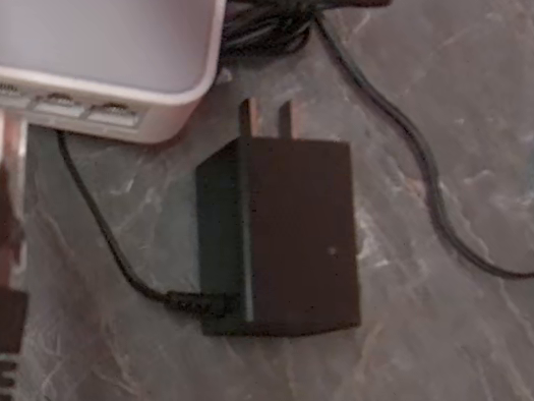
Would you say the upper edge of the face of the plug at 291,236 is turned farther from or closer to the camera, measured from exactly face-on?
Farther
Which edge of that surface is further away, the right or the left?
Right
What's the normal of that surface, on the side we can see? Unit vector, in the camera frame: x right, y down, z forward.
[0.51, -0.28, -0.81]
